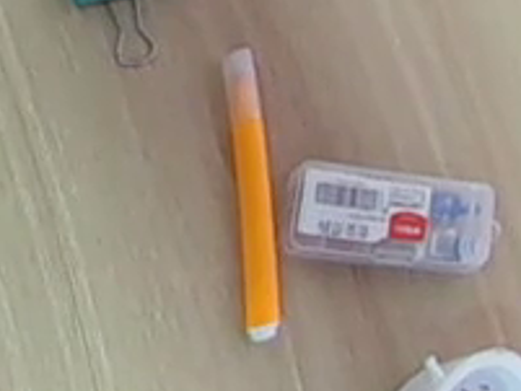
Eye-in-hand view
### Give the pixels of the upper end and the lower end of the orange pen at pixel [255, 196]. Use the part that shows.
[237, 50] and [263, 341]

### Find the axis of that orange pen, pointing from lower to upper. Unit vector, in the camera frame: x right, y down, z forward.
[-0.18, -0.96, 0.21]

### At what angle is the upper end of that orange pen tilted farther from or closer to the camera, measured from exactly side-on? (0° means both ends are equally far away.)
Farther from the camera by 12 degrees.

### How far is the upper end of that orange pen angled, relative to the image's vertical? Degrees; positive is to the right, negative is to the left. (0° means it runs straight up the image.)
-5

